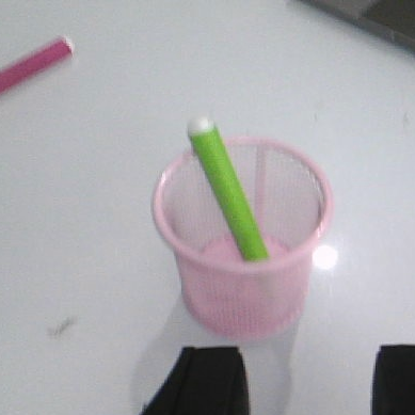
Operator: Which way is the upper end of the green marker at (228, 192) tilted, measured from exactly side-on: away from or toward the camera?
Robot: Toward the camera.
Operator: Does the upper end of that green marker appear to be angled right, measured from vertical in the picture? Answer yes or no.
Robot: No.
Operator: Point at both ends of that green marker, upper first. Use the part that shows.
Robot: (196, 119) and (258, 261)
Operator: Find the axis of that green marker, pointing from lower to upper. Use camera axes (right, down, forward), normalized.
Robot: (-0.38, -0.83, -0.40)
